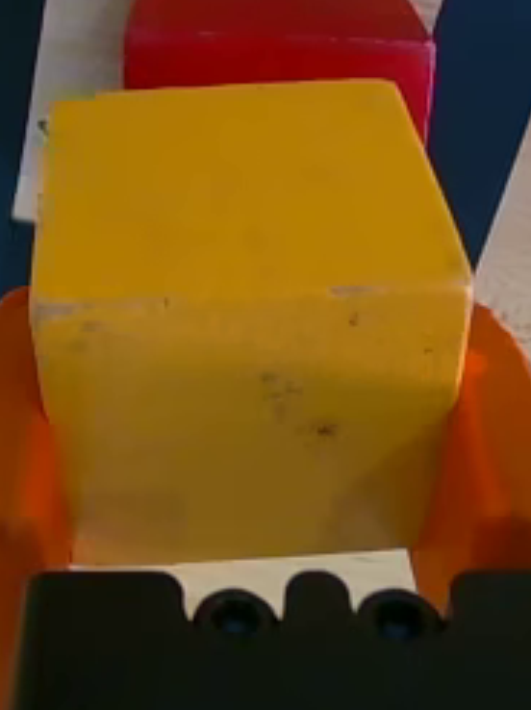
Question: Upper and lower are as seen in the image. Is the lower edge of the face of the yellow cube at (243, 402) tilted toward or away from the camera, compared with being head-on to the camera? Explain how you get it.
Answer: Normal (right, down, forward): x=0.08, y=0.64, z=-0.76
Result: away from the camera

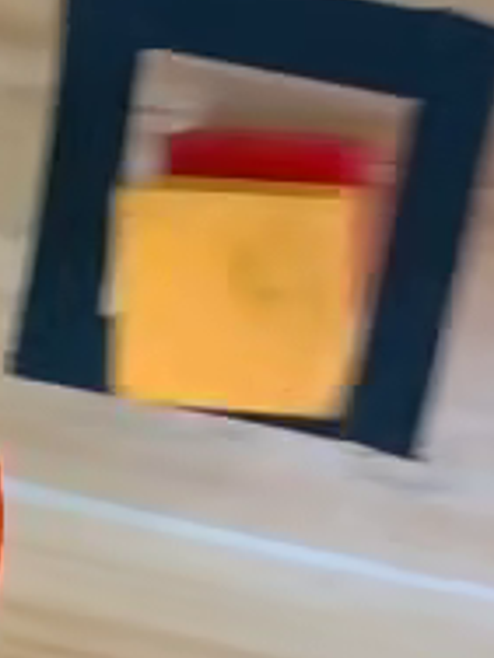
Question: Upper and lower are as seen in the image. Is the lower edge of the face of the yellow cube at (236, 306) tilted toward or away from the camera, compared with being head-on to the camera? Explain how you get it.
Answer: Normal (right, down, forward): x=-0.17, y=0.19, z=-0.97
Result: away from the camera

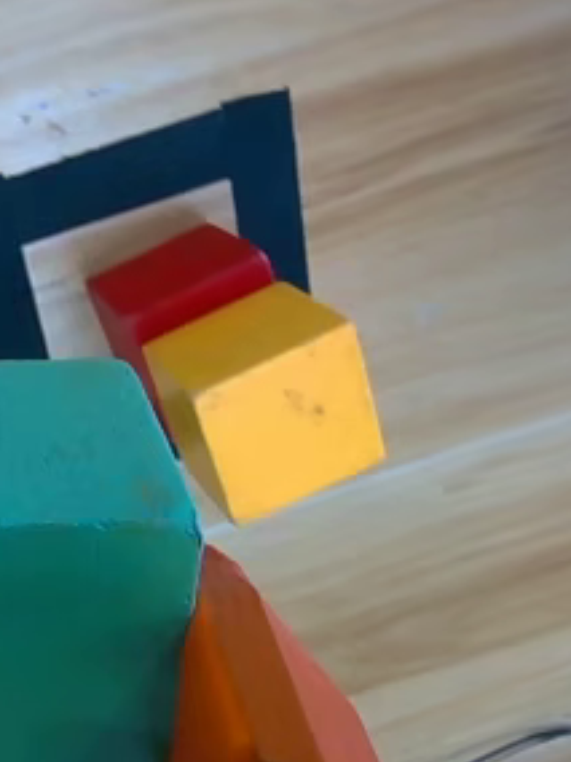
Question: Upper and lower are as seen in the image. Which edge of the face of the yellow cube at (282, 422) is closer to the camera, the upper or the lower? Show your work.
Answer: Normal (right, down, forward): x=0.41, y=0.36, z=-0.84
Result: the upper edge

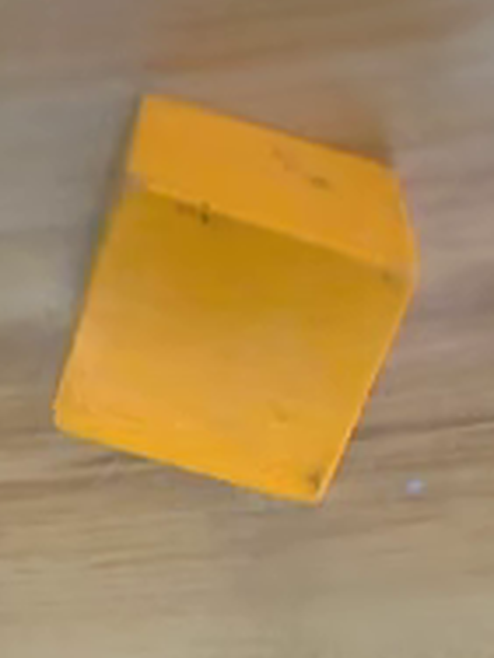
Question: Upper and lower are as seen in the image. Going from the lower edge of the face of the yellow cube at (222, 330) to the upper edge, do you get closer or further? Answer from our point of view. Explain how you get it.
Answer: Normal (right, down, forward): x=0.01, y=0.40, z=-0.92
Result: closer

